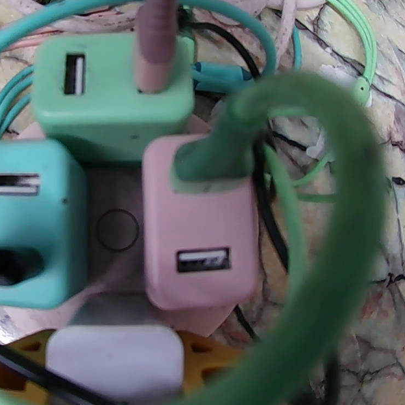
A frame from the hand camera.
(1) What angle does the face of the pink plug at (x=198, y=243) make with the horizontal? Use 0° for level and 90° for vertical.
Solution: 4 degrees
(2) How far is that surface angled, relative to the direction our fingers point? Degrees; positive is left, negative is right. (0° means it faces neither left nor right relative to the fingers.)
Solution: 8
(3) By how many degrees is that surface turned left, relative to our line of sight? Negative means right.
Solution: -6
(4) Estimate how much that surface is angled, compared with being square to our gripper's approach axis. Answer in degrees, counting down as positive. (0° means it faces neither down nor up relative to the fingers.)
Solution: -42
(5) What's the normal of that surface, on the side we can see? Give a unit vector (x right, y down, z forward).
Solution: (0.12, -0.08, -0.99)
